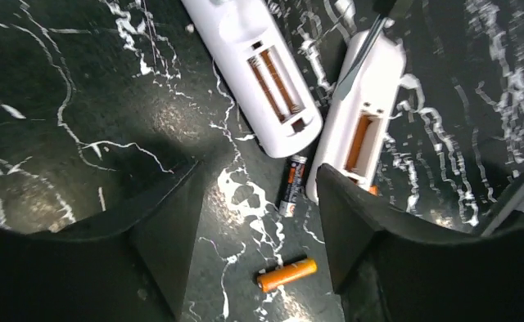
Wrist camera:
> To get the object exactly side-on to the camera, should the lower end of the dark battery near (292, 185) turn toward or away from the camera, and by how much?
Turn it 8 degrees toward the camera.
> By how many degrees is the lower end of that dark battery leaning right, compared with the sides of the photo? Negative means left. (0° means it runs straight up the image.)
-16
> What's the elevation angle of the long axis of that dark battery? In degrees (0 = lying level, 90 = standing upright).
4 degrees.
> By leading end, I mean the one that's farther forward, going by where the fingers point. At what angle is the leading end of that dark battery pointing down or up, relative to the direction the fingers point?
40 degrees up.
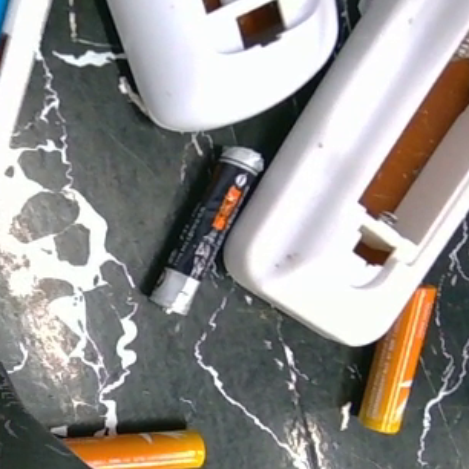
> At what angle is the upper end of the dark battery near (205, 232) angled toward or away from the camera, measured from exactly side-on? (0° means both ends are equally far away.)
3 degrees away.
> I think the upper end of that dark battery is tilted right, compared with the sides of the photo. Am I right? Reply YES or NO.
YES
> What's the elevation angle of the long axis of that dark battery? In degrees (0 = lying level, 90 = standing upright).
2 degrees.
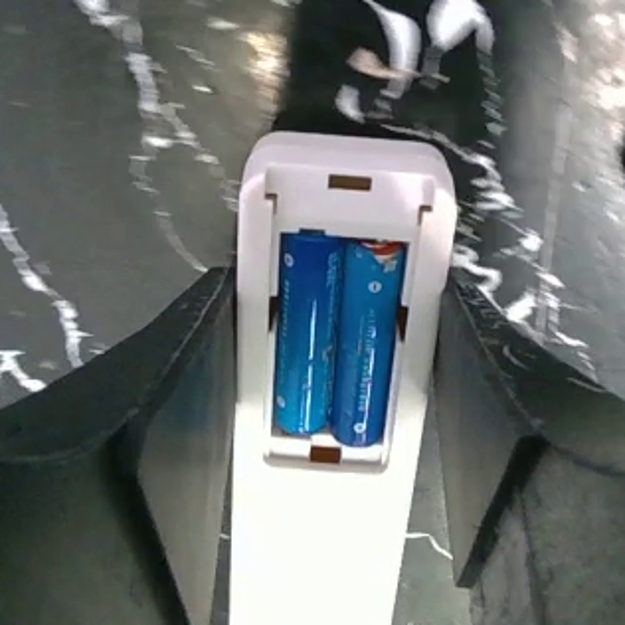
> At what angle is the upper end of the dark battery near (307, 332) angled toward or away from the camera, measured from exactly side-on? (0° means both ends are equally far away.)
31 degrees toward.
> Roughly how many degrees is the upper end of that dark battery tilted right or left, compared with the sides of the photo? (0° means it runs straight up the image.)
6 degrees right.
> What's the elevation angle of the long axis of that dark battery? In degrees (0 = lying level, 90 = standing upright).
5 degrees.
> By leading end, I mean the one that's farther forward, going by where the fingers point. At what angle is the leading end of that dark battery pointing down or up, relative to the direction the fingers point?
59 degrees up.
